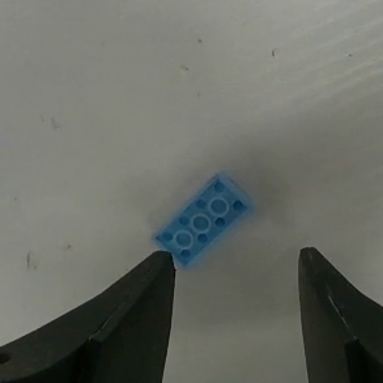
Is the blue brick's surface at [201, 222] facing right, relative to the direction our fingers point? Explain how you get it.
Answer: Normal (right, down, forward): [-0.25, 0.25, -0.93]
Fingers: [0.07, -0.76, 0.64]
Result: No
